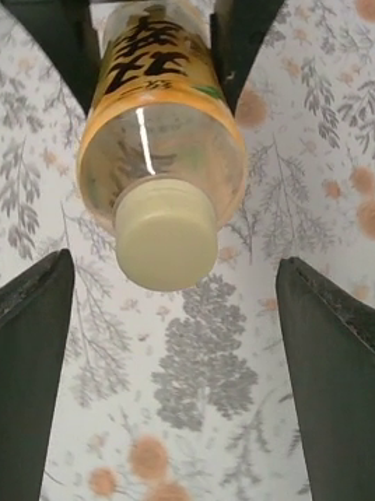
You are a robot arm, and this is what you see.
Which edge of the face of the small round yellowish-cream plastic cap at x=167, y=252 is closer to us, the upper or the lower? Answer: upper
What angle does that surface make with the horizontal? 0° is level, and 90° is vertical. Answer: 48 degrees
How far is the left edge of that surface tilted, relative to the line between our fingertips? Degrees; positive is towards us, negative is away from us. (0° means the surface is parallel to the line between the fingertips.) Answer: 4
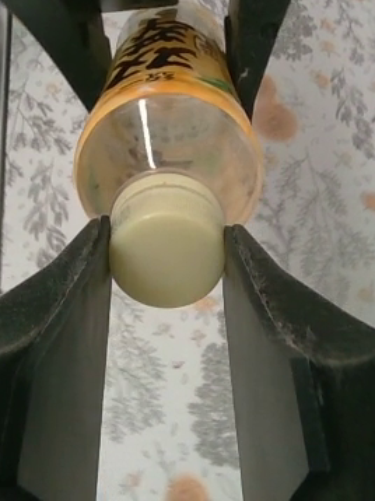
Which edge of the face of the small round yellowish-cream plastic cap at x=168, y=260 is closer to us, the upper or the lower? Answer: upper
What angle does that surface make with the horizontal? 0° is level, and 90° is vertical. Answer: 47 degrees
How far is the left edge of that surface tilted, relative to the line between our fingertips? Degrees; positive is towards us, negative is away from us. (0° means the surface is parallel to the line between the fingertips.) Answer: 3
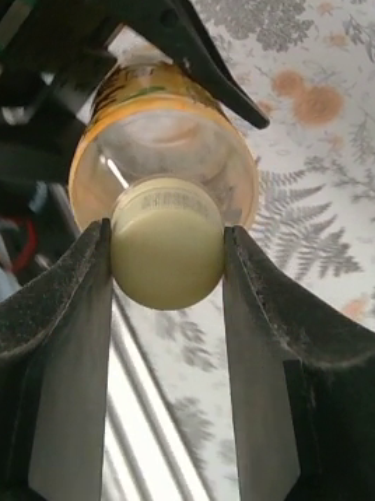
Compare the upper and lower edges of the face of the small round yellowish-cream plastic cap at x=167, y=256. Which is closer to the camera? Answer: upper
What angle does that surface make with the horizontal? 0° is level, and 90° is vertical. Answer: 47 degrees
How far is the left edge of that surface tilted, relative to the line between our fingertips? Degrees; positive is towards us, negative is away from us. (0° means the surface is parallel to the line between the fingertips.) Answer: 4
